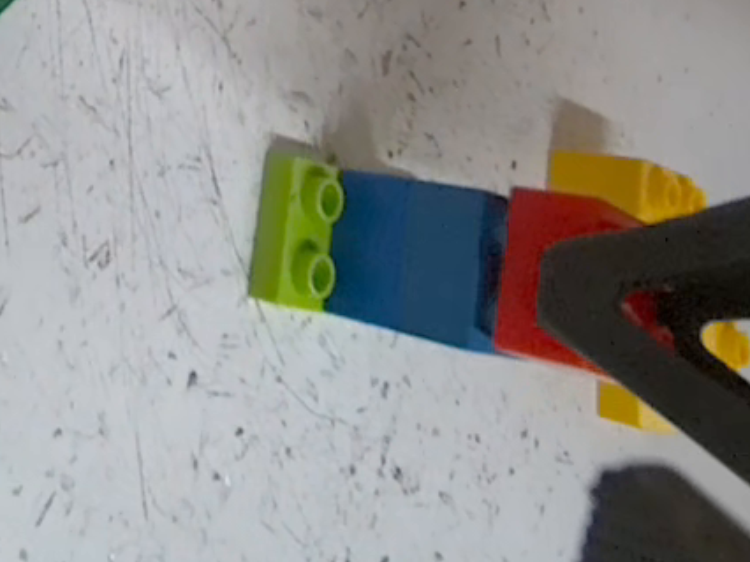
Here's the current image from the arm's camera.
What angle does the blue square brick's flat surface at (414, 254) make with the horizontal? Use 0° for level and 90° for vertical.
86 degrees.
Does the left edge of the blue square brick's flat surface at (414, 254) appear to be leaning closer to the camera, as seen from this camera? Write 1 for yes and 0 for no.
0
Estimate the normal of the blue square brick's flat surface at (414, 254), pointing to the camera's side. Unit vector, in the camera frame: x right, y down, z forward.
[-0.51, -0.01, -0.86]
